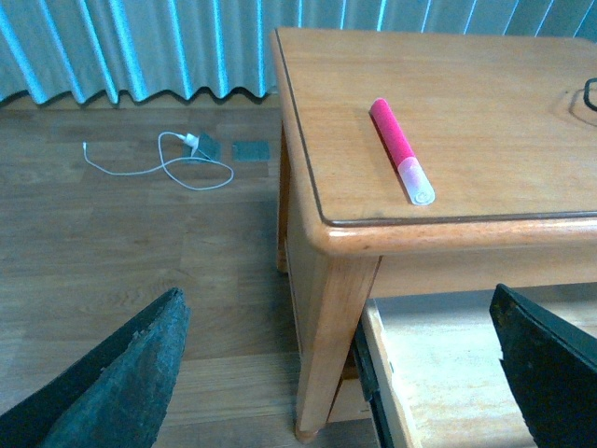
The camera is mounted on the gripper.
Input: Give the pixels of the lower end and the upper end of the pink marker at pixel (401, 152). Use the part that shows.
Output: (427, 204) and (375, 100)
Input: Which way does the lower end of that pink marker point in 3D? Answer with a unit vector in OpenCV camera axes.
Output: x=0.08, y=0.69, z=-0.72
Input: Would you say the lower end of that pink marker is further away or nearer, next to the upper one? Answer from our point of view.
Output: Nearer
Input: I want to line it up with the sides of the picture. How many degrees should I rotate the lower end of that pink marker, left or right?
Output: Turn it 27° left
